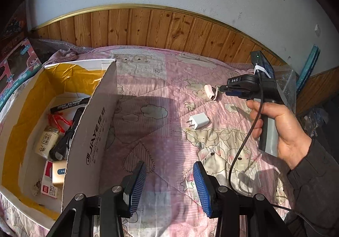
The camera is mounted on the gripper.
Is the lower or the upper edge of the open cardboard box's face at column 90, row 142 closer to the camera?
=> Upper.
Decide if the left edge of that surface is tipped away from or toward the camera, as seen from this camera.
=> Toward.
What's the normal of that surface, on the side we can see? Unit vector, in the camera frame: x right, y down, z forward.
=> [0.98, 0.11, 0.17]
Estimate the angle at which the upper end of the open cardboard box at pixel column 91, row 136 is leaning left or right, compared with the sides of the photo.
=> 14° right.
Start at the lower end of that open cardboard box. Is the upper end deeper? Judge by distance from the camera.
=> Yes.
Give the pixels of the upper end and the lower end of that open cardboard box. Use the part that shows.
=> column 120, row 62 and column 81, row 215
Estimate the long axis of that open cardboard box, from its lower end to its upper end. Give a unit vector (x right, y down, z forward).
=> [-0.01, -0.83, 0.56]
